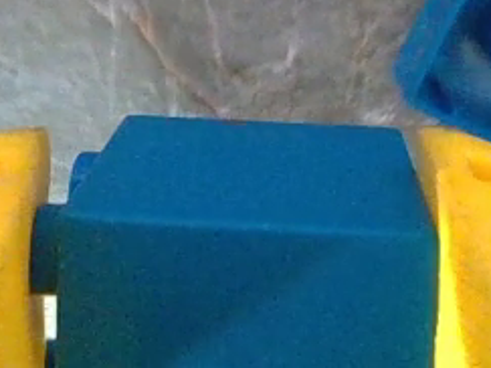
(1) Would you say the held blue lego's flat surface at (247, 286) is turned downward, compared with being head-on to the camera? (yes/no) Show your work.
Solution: Normal (right, down, forward): [-0.02, 0.35, -0.93]
Result: Yes
